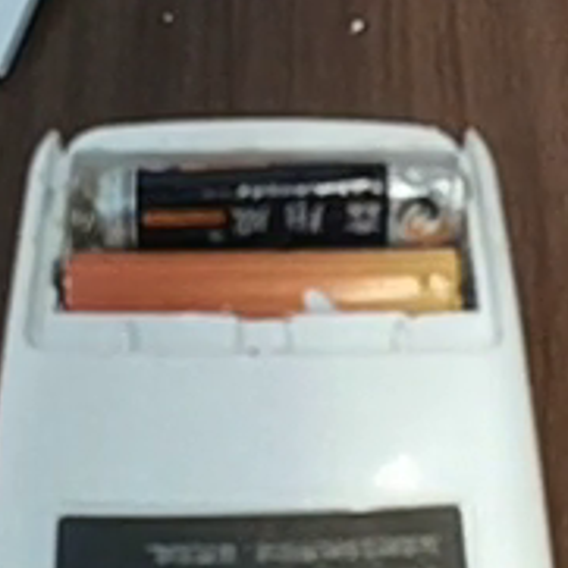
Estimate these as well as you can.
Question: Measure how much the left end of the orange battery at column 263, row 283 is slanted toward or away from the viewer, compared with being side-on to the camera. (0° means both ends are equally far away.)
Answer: Toward by 2°.

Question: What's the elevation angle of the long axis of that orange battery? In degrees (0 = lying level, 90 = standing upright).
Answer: 19°.

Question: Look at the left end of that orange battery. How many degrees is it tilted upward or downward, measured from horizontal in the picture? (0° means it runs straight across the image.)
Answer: Down by 1°.

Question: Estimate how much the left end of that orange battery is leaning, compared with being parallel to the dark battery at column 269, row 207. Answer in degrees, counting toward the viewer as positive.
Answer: 2

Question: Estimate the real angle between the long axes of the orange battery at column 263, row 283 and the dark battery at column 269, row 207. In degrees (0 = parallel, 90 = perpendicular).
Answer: 2°.

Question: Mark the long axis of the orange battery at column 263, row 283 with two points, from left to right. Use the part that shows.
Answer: column 64, row 286 and column 463, row 278

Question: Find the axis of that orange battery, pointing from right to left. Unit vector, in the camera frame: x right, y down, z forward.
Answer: [-1.00, 0.02, -0.05]

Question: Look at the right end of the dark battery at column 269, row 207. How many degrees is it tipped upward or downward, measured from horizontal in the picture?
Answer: Up by 1°.

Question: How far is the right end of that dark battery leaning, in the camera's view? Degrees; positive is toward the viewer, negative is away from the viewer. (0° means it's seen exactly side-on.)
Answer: 0

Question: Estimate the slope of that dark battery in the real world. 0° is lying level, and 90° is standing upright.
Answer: 17°.

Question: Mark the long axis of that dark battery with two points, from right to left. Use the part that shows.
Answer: column 466, row 203 and column 73, row 210

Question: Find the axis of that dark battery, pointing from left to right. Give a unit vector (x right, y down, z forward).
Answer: [1.00, -0.02, 0.01]

